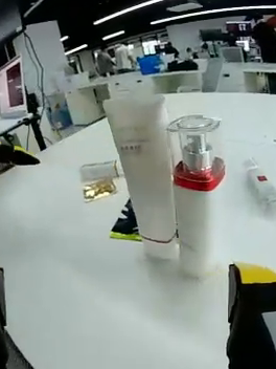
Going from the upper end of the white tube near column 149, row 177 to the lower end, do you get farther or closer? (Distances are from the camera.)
farther
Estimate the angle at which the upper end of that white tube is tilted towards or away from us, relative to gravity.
3° away
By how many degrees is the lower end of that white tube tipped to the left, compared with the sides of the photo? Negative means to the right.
-11
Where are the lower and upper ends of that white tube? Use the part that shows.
column 163, row 261 and column 131, row 94
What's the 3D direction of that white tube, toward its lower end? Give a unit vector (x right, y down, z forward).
[0.19, 0.86, 0.47]
